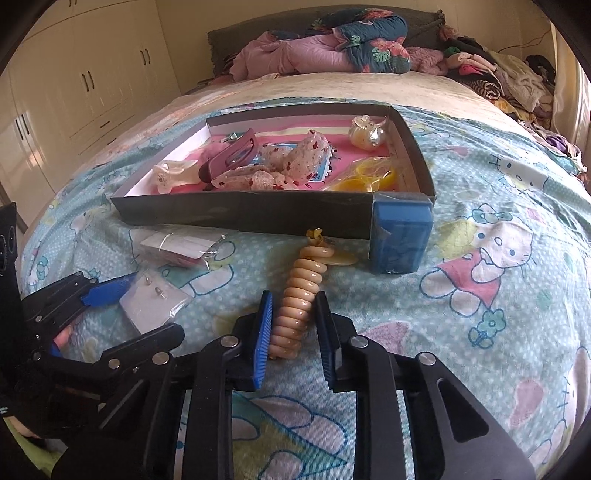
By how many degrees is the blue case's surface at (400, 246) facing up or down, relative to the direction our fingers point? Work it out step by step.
Normal (right, down, forward): x=-0.16, y=0.69, z=-0.71
Fingers: x=-0.01, y=-0.25, z=0.97
Result: Down by 30°
